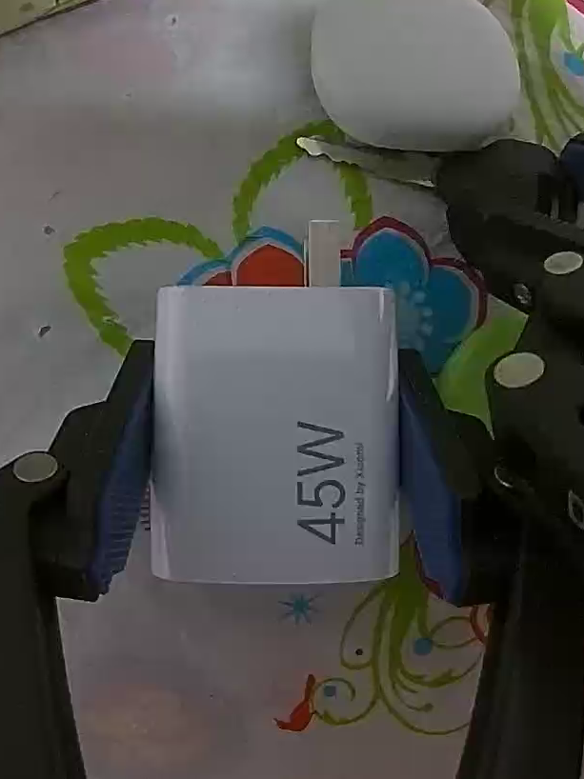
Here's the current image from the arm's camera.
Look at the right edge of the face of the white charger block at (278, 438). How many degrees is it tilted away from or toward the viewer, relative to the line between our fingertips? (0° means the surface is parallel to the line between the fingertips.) 2° toward.
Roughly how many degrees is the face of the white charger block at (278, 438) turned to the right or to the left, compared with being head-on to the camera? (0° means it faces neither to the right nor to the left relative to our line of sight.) 0°.
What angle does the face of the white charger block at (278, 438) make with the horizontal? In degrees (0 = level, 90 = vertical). 3°.
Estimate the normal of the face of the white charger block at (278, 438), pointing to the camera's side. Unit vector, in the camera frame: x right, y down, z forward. x=0.03, y=0.00, z=-1.00
